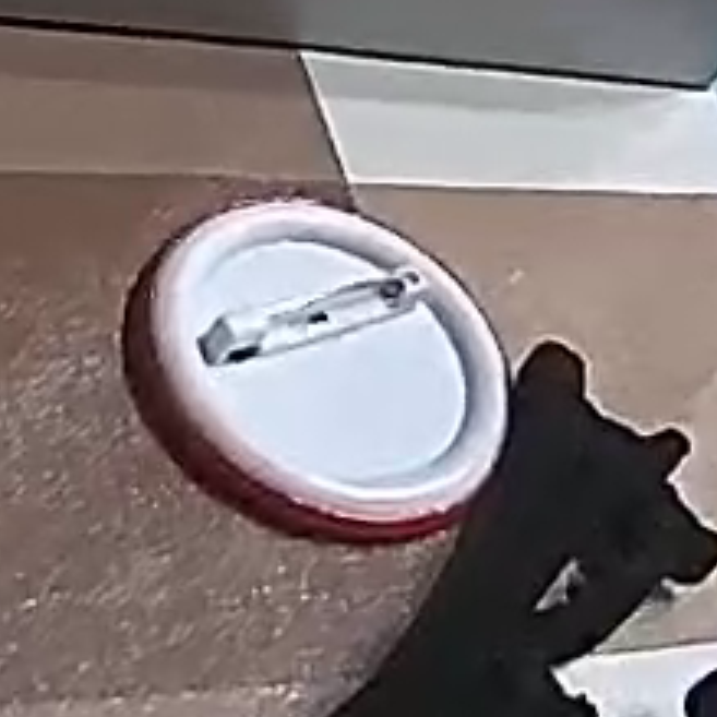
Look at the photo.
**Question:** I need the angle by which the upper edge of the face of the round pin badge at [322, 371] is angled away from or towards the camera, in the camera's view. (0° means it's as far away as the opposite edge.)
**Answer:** 39 degrees away

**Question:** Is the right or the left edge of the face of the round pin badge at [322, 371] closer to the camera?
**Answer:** left

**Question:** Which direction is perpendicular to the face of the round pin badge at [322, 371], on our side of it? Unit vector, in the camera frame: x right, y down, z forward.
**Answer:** x=0.41, y=-0.58, z=-0.70

